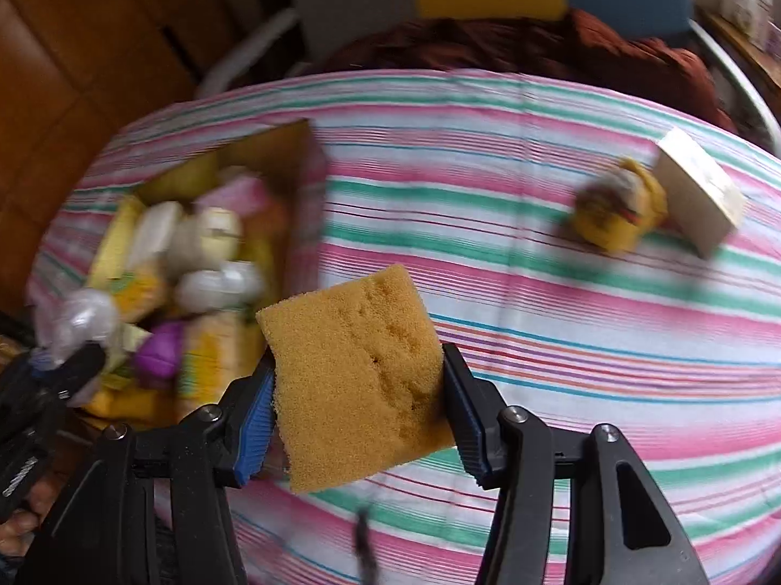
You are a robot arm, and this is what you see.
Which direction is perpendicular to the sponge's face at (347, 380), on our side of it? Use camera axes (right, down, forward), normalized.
x=0.16, y=-0.37, z=-0.92

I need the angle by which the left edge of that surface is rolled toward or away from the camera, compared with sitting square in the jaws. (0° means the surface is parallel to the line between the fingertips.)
Toward the camera by 4°

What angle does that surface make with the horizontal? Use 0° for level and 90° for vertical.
19°

